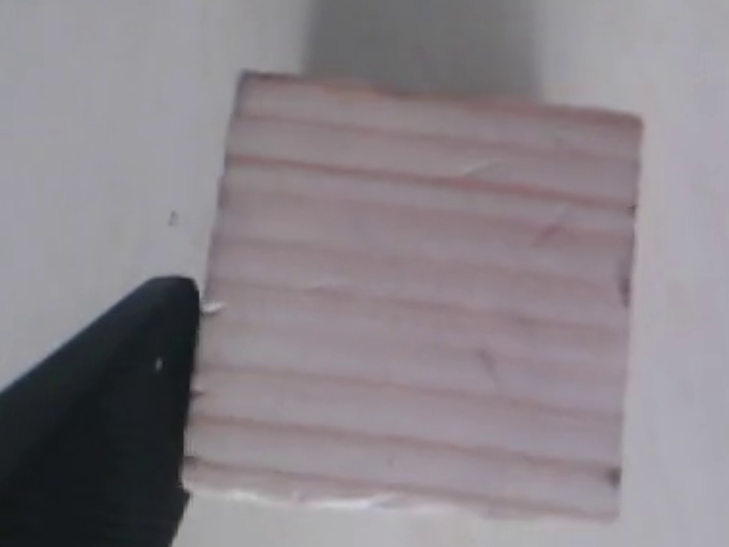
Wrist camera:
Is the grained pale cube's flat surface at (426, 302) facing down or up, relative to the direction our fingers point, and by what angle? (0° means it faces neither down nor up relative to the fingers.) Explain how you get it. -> Normal (right, down, forward): x=-0.04, y=0.05, z=-1.00
Fingers: x=0.09, y=-0.53, z=0.84
Result: up by 29 degrees
